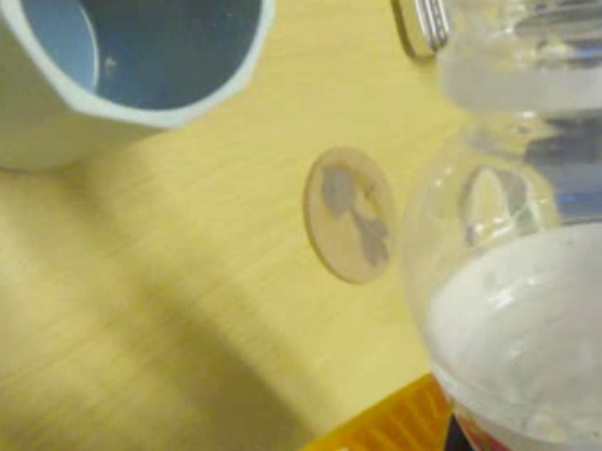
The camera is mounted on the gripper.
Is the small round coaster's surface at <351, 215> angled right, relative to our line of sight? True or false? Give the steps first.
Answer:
Normal (right, down, forward): [0.72, -0.15, -0.68]
Result: True.
